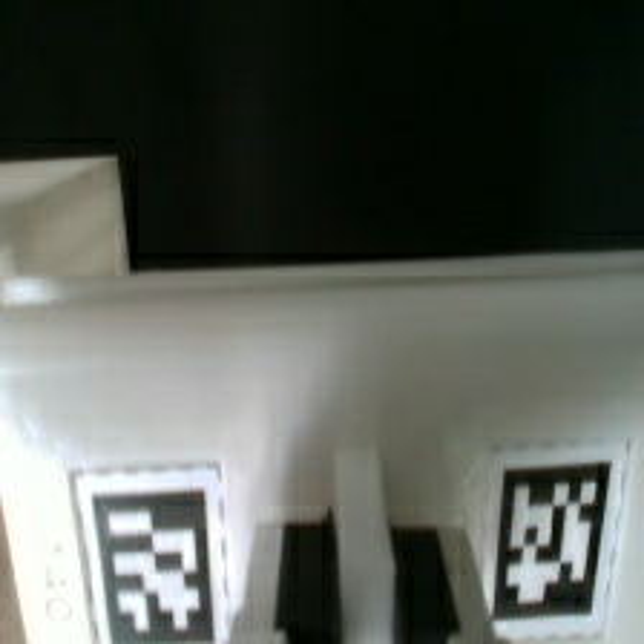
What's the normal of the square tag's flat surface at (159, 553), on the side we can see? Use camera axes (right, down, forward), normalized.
[0.01, 0.33, -0.95]
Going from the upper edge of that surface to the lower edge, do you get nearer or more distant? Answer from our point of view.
more distant
